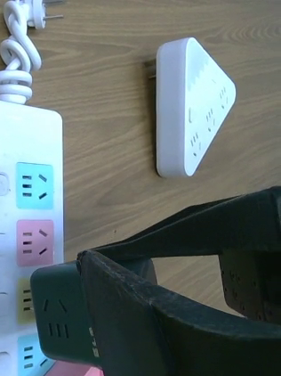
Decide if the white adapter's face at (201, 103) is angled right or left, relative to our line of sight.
Right
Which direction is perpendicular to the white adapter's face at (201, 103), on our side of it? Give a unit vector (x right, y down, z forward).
[0.86, 0.05, -0.51]
